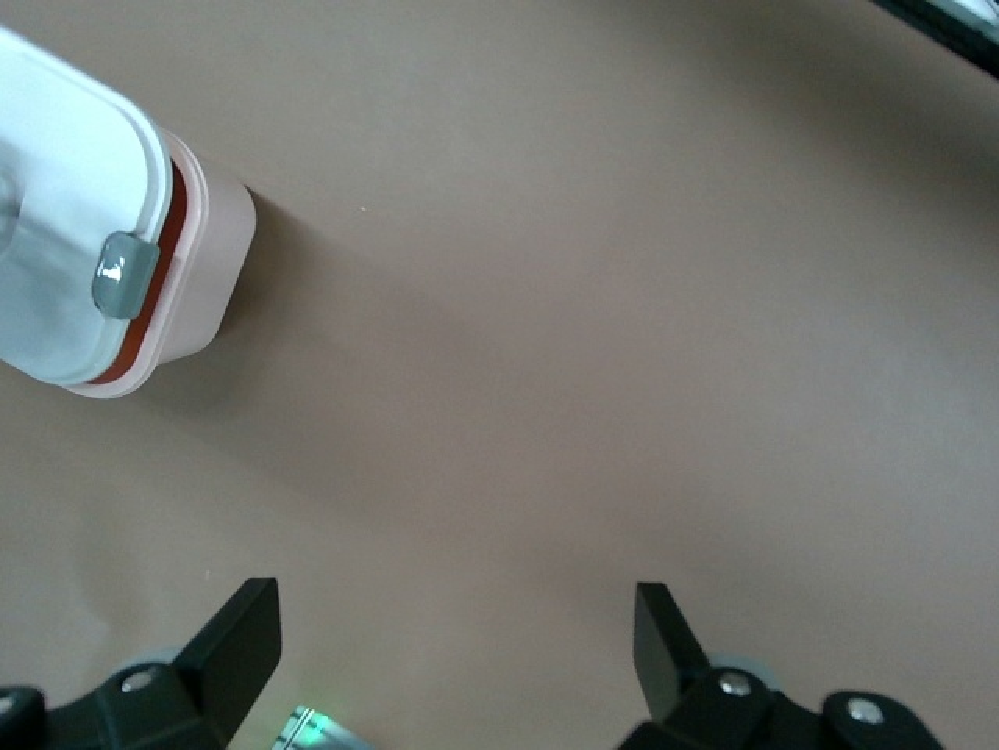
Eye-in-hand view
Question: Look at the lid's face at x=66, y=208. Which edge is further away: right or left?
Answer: The left edge.

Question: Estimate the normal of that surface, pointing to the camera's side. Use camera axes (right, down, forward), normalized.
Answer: (-0.09, 0.19, -0.98)

